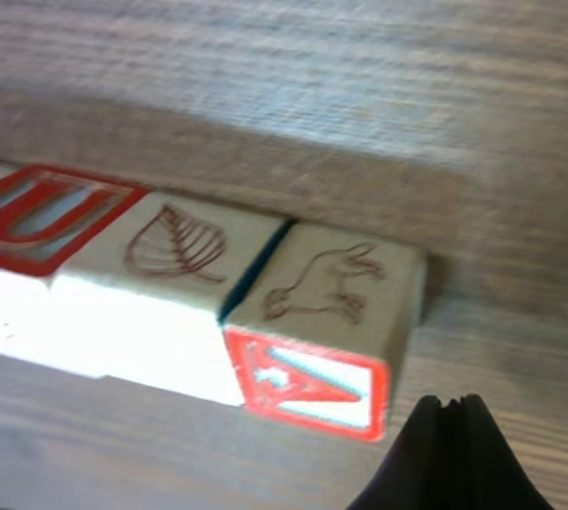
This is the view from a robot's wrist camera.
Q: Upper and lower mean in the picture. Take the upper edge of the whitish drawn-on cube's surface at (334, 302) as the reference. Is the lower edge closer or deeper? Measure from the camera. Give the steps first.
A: Normal (right, down, forward): [-0.10, -0.68, -0.73]
Result: closer
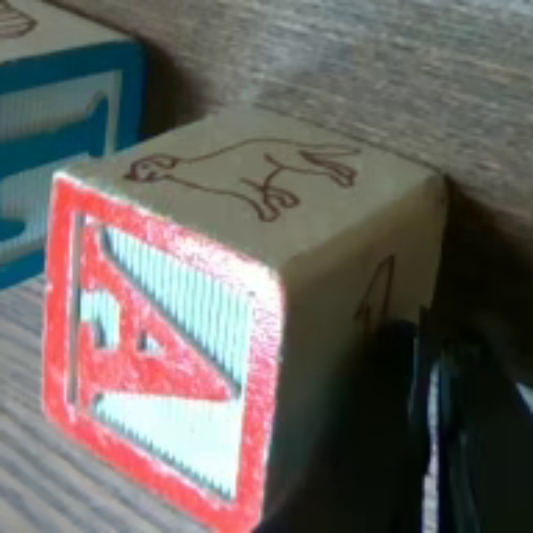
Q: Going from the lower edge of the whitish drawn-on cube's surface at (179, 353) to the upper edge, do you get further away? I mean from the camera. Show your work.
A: Normal (right, down, forward): [-0.62, 0.33, -0.71]
Result: nope
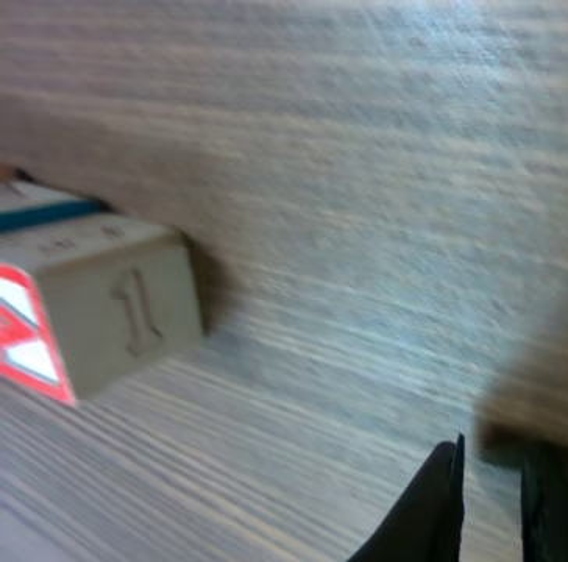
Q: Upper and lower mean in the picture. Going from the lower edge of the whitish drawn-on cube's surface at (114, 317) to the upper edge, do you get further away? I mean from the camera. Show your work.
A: Normal (right, down, forward): [0.73, 0.17, -0.67]
Result: nope
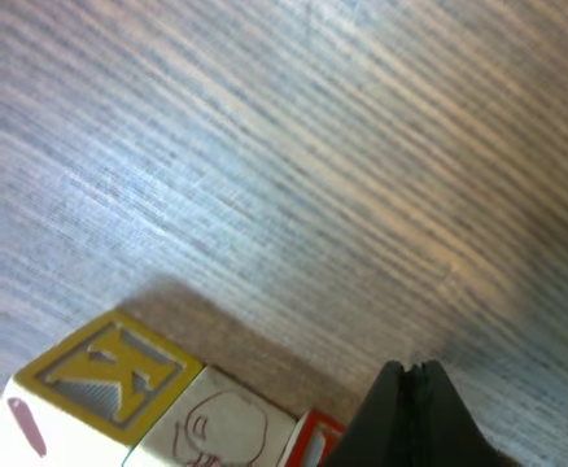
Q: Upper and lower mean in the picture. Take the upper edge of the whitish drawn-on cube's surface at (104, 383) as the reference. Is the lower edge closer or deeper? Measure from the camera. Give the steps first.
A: Normal (right, down, forward): [0.42, -0.74, -0.52]
Result: closer
